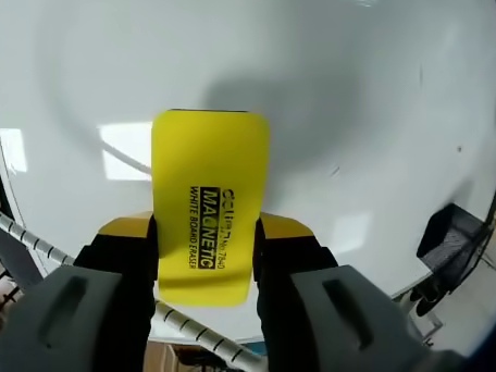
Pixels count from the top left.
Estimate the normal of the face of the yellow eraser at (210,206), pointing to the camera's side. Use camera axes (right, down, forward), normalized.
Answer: x=0.16, y=0.30, z=-0.94
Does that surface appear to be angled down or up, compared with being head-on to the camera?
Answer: Down
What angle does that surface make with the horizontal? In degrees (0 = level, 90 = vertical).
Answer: 7°
